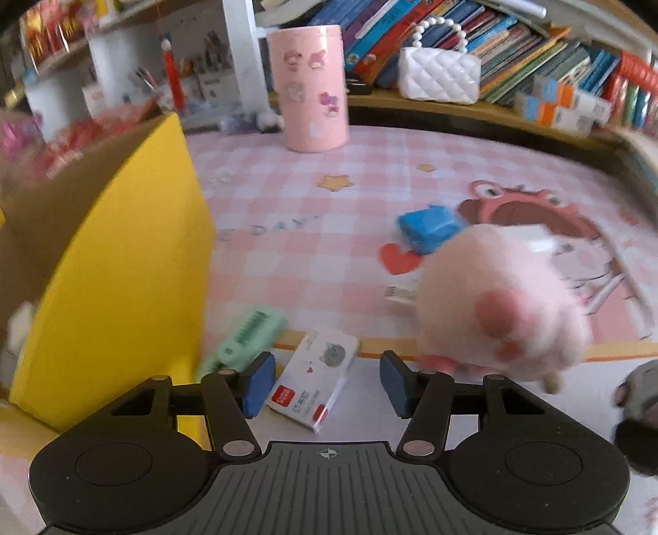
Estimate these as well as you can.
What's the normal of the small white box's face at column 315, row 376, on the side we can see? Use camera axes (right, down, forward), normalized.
[-0.04, -0.63, -0.77]

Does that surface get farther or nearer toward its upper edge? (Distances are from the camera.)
farther

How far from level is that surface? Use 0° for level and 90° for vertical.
5°

